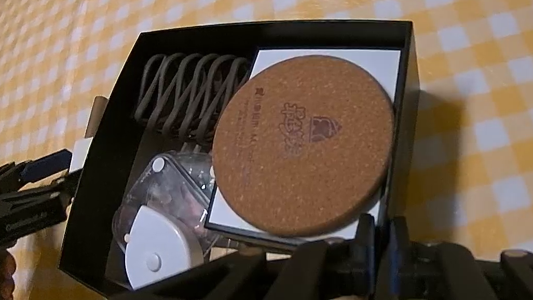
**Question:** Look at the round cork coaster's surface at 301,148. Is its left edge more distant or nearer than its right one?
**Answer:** more distant

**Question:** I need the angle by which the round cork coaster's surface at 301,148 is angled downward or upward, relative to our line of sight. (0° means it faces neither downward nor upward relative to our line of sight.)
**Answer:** up by 24 degrees

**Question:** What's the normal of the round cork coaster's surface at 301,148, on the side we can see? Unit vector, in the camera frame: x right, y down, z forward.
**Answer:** [-0.41, -0.37, -0.83]

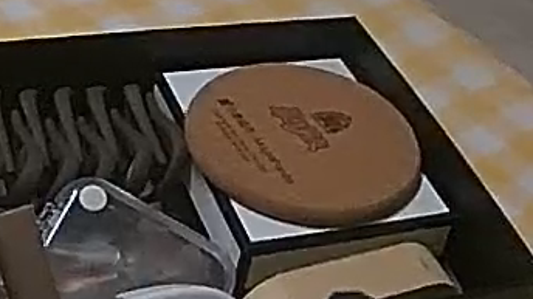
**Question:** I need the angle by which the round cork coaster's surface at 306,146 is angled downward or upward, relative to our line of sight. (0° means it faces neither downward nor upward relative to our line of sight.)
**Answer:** up by 52 degrees

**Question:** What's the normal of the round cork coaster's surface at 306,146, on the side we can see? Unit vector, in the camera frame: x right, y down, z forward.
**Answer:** [0.19, -0.77, -0.61]

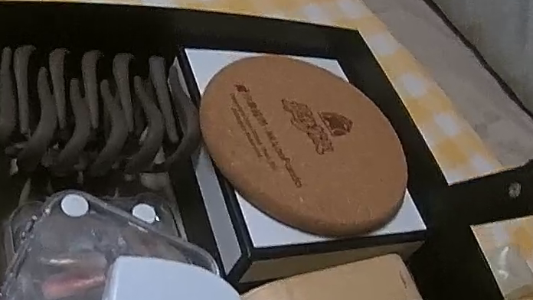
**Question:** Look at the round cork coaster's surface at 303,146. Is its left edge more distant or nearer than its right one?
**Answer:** nearer

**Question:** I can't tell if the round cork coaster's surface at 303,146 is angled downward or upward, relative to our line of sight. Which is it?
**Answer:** up

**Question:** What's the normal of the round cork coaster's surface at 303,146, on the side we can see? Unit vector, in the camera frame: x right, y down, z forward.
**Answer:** [0.37, -0.63, -0.68]

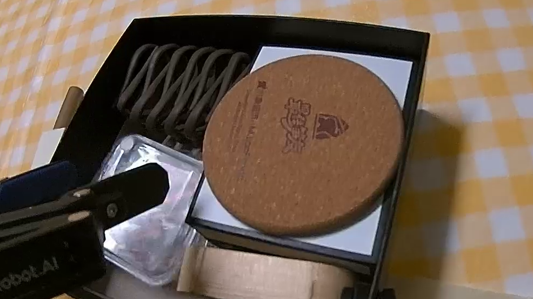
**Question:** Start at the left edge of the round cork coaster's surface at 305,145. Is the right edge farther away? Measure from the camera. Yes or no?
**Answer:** no

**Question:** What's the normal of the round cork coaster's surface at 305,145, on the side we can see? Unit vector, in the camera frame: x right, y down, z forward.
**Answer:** [-0.28, -0.48, -0.83]

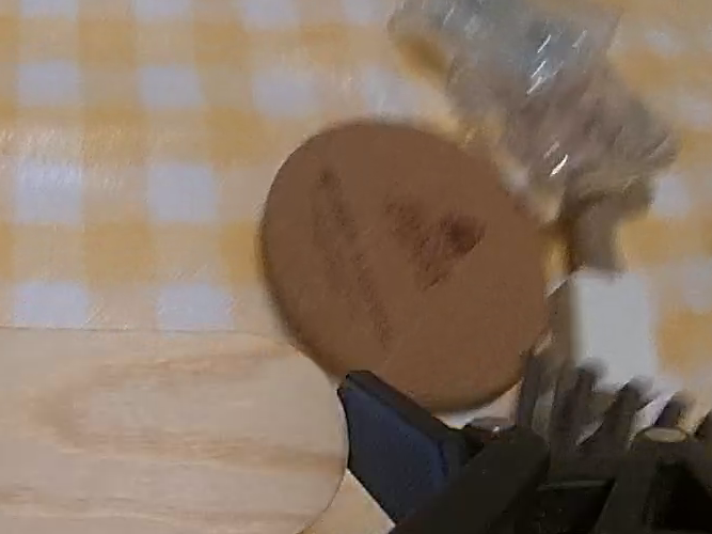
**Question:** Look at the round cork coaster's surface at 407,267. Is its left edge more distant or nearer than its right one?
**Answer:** nearer

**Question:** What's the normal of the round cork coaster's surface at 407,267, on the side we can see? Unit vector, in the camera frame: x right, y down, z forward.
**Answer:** [0.36, -0.44, -0.82]

